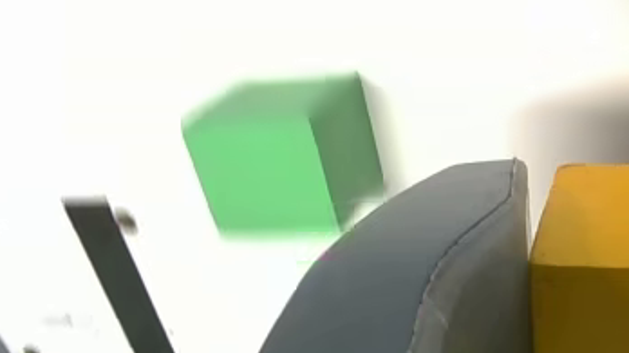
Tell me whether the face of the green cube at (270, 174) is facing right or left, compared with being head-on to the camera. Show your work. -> Normal (right, down, forward): (-0.37, 0.42, -0.83)
Result: Left.
